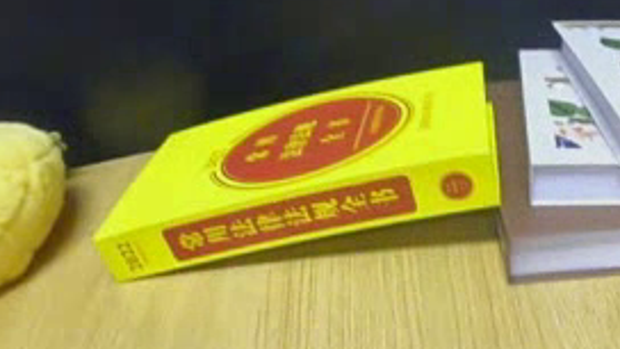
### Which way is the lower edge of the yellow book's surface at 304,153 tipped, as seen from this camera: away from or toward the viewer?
toward

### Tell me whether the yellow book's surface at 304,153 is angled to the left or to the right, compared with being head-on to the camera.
left

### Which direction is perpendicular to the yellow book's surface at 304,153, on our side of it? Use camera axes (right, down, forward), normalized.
(-0.33, -0.84, -0.43)

